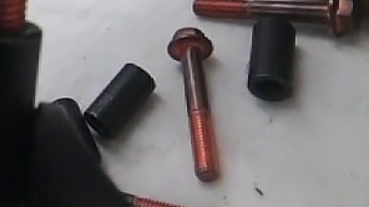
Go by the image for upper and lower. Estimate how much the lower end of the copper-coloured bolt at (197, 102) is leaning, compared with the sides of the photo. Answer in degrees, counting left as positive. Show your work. Ends: lower (209, 181); upper (186, 28)
Result: -9
